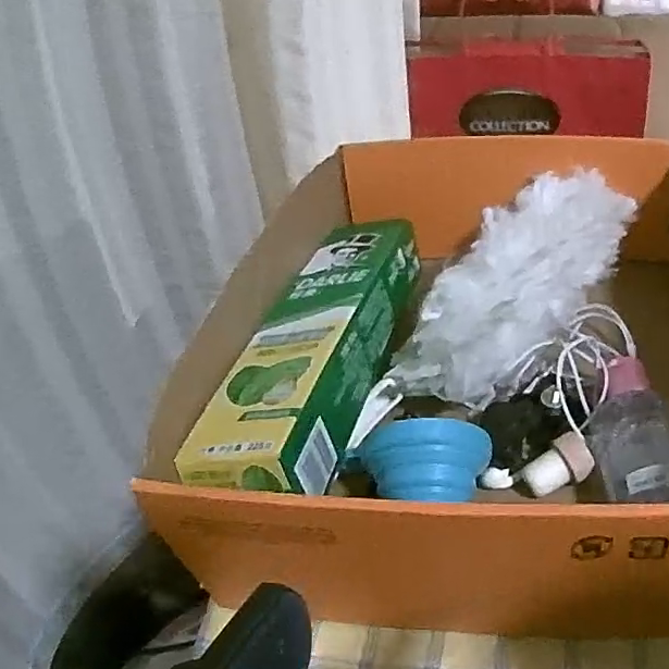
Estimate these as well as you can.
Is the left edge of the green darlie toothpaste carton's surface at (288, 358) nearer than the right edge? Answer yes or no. No.
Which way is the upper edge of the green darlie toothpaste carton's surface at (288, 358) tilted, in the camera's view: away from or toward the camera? Away.
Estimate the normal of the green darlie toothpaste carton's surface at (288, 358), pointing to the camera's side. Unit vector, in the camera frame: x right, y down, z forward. x=-0.29, y=-0.84, z=-0.46
